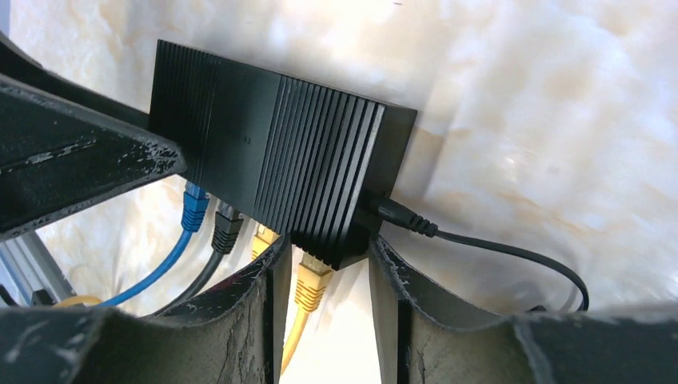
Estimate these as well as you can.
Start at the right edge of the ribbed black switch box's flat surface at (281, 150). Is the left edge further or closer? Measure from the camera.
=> Further
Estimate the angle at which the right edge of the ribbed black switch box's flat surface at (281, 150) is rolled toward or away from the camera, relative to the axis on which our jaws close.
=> 33 degrees toward
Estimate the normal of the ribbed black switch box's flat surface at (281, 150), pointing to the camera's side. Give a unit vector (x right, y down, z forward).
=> [-0.53, 0.09, -0.84]
